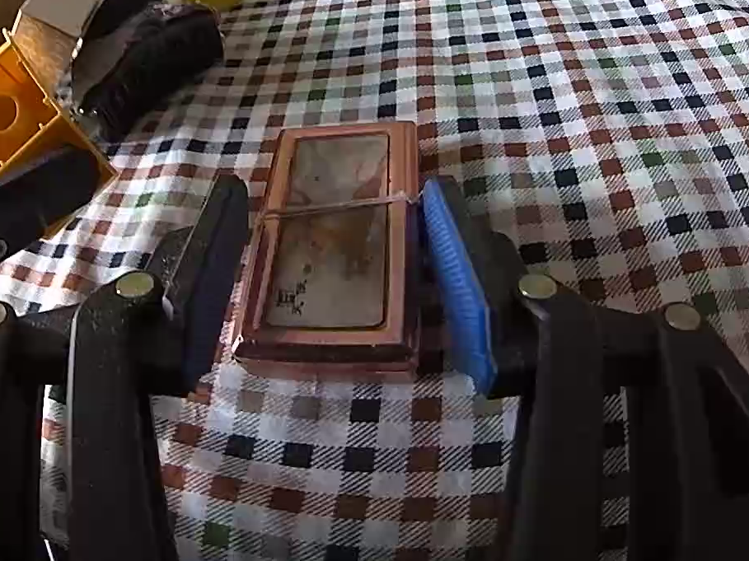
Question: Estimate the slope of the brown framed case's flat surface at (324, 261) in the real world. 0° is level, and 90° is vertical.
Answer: 4°

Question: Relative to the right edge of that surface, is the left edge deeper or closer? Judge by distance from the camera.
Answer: deeper

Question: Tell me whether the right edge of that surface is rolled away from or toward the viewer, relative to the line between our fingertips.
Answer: toward the viewer

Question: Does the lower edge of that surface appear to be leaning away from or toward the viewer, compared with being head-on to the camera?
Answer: toward the viewer

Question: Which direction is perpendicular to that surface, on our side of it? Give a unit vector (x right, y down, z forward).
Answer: x=-0.16, y=-0.40, z=-0.90

